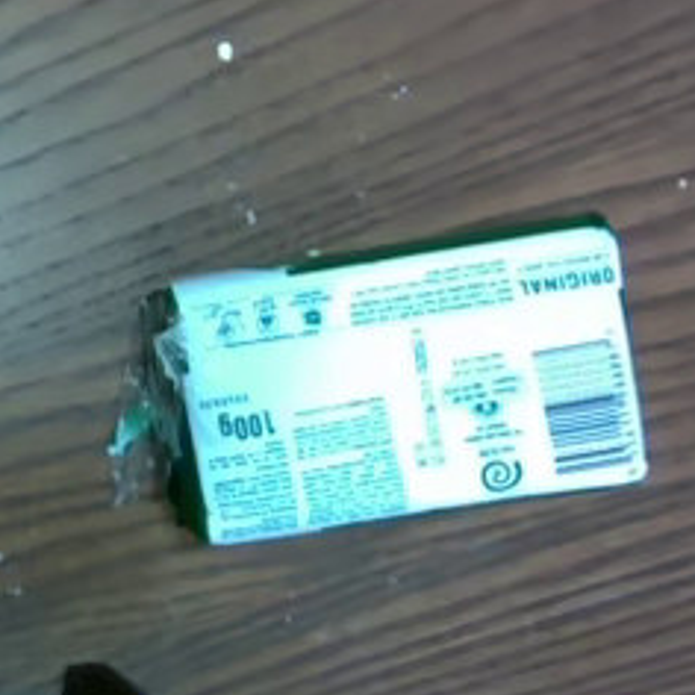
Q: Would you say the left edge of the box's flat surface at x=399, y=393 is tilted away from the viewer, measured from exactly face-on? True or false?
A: False.
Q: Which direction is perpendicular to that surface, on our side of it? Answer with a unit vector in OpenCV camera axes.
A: (0.36, 0.00, -0.93)
